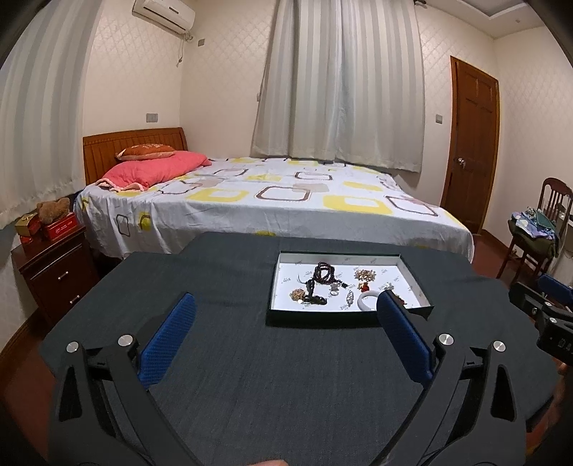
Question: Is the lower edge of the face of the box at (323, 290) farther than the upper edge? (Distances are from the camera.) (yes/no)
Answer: no

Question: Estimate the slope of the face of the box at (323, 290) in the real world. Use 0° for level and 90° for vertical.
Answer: 1°

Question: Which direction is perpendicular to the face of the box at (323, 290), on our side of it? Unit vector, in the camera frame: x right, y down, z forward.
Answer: x=0.03, y=-0.90, z=-0.44

